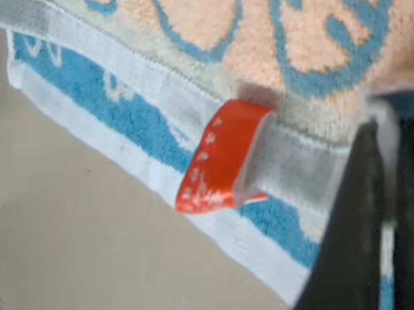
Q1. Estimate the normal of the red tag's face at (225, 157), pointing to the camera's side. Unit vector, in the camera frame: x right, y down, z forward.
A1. (-0.40, -0.12, -0.91)

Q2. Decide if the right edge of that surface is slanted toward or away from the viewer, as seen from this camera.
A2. Toward the viewer

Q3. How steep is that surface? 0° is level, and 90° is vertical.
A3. 47 degrees

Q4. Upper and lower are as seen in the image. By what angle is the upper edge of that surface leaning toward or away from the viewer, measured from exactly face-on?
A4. 7 degrees away from the viewer

